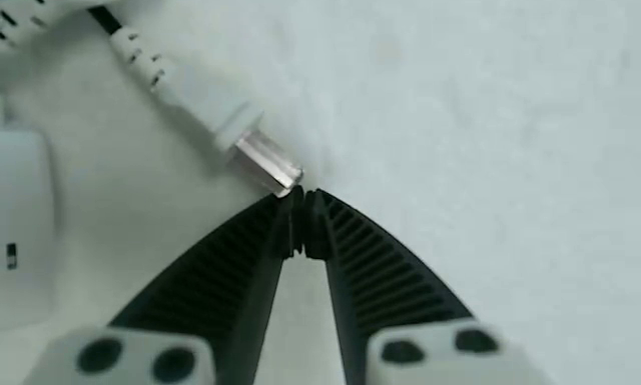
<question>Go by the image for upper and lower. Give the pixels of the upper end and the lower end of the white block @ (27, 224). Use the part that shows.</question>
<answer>(25, 127) and (30, 324)</answer>
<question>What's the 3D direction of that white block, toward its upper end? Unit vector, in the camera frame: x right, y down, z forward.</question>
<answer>[0.10, -0.96, -0.28]</answer>
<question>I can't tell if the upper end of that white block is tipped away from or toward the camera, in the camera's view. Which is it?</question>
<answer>toward</answer>
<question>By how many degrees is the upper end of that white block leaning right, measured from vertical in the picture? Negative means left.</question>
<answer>-1</answer>
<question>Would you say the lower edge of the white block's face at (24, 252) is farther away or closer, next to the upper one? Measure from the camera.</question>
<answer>farther away</answer>
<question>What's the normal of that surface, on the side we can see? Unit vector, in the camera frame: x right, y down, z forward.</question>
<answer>[0.51, 0.31, -0.81]</answer>
